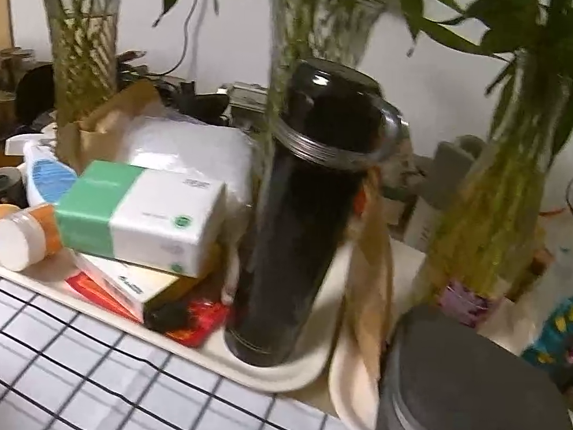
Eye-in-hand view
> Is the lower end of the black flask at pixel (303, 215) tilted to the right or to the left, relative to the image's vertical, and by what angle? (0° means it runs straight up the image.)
19° left.
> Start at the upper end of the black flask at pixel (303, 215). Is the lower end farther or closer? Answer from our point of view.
Farther.
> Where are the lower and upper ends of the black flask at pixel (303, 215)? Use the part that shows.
(246, 362) and (347, 67)
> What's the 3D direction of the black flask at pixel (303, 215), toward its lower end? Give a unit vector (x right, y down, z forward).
(-0.28, 0.81, 0.52)
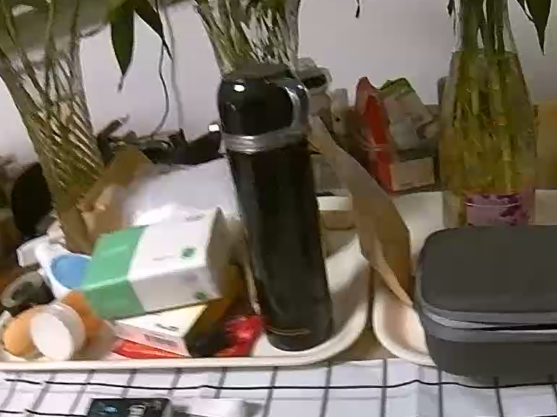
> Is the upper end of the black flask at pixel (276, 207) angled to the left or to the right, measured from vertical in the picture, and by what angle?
9° left.
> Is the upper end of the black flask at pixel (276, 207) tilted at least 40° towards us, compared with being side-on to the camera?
No.
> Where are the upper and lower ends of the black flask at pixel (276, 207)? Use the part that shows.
(253, 64) and (301, 350)
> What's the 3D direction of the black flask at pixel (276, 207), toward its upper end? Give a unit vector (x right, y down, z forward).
(-0.15, -0.88, -0.45)
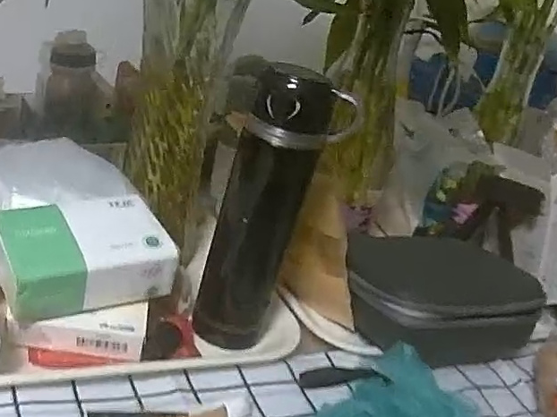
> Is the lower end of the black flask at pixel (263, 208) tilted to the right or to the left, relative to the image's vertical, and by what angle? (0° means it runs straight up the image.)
18° left.
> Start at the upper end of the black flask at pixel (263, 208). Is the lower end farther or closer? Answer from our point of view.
Farther.
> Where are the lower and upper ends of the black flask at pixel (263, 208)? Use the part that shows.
(218, 347) and (308, 70)
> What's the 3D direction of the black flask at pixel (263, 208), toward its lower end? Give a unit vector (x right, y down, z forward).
(-0.30, 0.88, 0.37)
